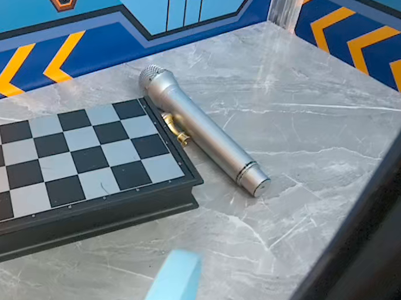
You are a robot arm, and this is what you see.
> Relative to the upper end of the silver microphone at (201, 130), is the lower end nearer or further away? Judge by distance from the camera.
nearer
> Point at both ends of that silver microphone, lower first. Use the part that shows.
(262, 191) and (142, 71)
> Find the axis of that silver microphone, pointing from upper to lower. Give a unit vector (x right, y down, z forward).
(0.62, 0.62, -0.48)
